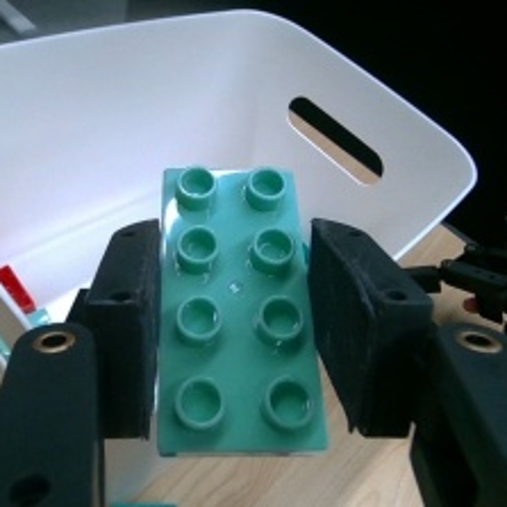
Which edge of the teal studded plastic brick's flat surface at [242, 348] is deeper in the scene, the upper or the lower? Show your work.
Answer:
Normal (right, down, forward): [0.10, -0.51, -0.85]
Result: Upper.
